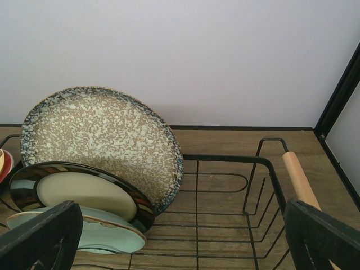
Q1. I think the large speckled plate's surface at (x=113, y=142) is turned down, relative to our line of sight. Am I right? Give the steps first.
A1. Normal (right, down, forward): x=-0.05, y=0.46, z=-0.89
Result: yes

